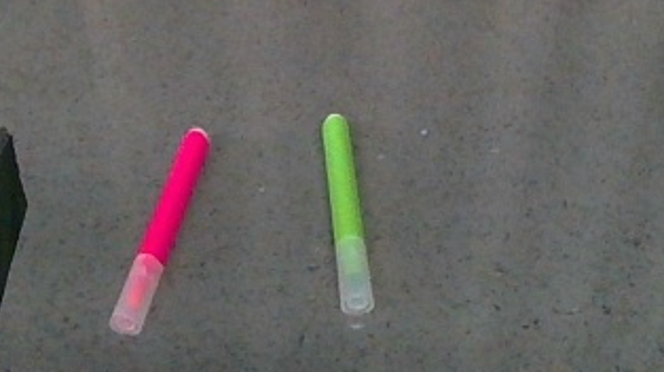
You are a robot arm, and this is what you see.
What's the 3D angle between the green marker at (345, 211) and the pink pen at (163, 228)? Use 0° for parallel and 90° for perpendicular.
12 degrees
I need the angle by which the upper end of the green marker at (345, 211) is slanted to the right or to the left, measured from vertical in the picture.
7 degrees to the left
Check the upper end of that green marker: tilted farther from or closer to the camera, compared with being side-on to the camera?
farther from the camera
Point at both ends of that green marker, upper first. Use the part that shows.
(333, 114) and (358, 314)
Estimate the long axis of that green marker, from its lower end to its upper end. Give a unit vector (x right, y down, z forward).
x=-0.07, y=-0.70, z=0.71
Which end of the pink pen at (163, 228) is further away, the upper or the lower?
the upper end
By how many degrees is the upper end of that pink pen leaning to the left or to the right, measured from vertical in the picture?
21 degrees to the right
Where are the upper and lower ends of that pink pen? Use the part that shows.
(202, 129) and (122, 334)
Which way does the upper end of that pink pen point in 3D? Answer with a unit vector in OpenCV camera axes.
x=0.13, y=-0.70, z=0.70
